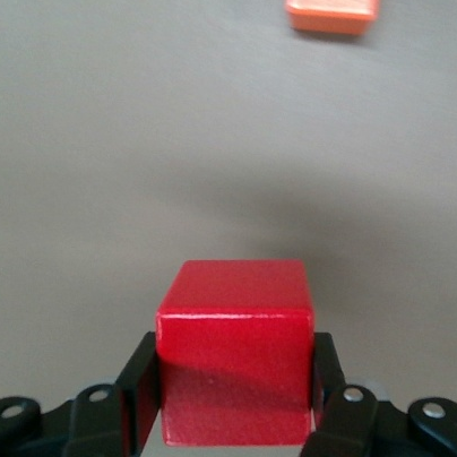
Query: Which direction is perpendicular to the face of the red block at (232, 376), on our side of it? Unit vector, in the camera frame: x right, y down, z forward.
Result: x=-0.08, y=0.25, z=-0.97
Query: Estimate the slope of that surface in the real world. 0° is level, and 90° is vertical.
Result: 6°
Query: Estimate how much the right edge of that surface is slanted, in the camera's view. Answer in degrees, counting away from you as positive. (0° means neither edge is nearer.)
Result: -5
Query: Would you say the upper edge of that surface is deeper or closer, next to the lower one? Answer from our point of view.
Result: closer
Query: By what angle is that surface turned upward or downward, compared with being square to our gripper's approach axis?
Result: 4° downward
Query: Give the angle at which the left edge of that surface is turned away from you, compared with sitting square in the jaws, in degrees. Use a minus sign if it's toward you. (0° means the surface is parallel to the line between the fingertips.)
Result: 0
